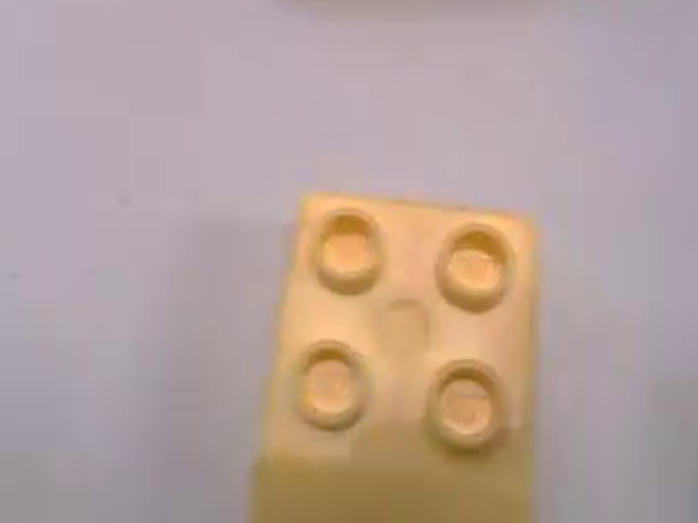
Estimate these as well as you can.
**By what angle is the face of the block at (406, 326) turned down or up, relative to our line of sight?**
9 degrees up

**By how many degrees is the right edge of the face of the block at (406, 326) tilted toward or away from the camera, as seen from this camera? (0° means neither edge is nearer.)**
1 degree toward

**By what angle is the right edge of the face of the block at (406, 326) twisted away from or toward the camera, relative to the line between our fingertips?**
5 degrees toward

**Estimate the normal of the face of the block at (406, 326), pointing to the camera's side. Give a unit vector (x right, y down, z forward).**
x=-0.08, y=-0.23, z=-0.97

